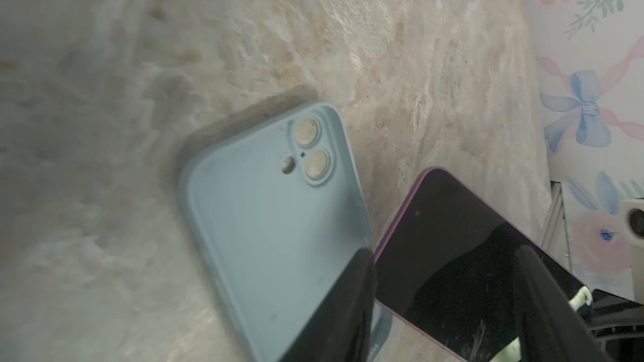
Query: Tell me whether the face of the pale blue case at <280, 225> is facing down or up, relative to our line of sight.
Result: Down.
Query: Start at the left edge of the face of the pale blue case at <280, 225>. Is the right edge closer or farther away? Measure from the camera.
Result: Farther away.
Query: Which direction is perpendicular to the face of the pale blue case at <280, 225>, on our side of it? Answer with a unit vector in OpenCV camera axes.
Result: (0.64, 0.13, -0.76)
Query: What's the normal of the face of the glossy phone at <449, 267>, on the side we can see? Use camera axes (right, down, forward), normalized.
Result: (0.06, 0.10, -0.99)
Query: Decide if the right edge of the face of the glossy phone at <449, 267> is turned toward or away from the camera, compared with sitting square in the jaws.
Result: Away.
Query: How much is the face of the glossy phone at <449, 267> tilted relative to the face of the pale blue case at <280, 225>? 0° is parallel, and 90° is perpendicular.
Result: 36 degrees.
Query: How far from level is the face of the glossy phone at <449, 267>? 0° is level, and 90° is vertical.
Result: 36 degrees.
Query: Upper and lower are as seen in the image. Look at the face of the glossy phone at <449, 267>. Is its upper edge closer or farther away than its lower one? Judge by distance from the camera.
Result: Closer.
